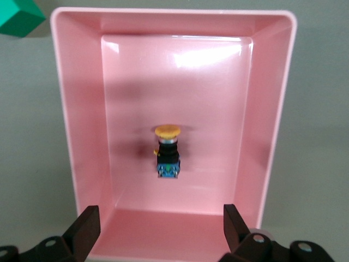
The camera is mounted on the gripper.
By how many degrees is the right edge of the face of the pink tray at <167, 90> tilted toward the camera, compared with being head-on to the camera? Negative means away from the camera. 6
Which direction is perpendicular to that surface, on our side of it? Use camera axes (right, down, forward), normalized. (-0.08, 0.31, -0.95)
